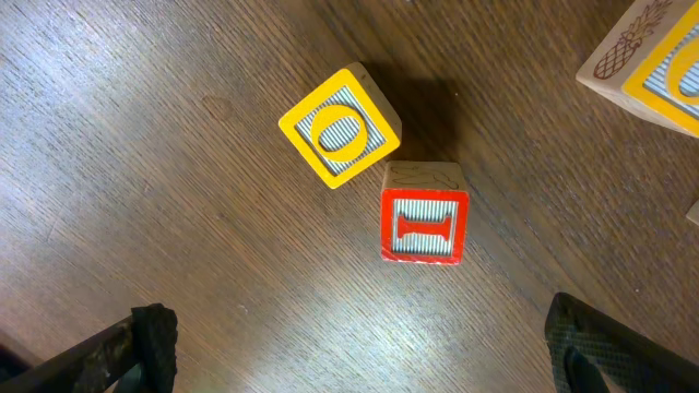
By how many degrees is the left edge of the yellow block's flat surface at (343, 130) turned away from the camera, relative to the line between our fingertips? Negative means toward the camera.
8
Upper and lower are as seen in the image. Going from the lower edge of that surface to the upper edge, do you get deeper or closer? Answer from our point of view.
closer
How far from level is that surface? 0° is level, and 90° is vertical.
1°
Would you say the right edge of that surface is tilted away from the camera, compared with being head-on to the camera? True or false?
false
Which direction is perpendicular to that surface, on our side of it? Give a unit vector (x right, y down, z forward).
(-0.14, 0.40, -0.91)
